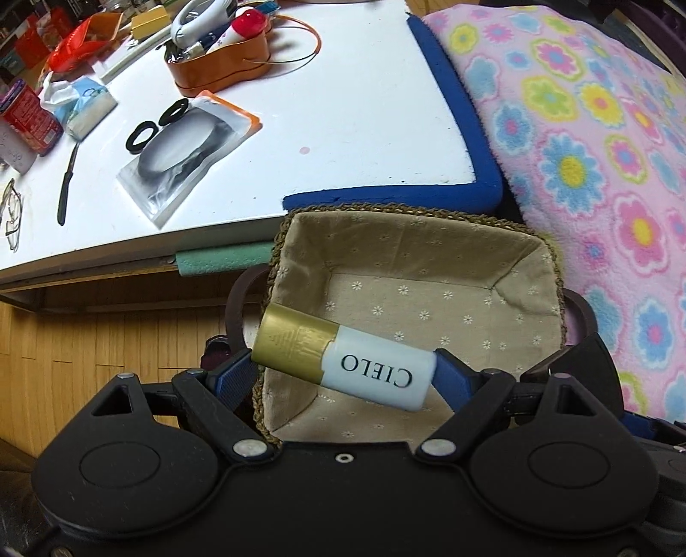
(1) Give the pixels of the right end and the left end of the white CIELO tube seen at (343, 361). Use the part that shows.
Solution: (429, 388) and (258, 331)
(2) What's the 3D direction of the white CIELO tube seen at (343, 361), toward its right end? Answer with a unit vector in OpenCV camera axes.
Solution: (0.95, 0.31, -0.08)
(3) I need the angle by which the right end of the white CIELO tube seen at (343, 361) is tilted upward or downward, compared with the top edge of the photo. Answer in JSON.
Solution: {"direction": "down", "degrees": 18}
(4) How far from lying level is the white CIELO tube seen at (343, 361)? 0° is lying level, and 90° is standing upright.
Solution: 2 deg
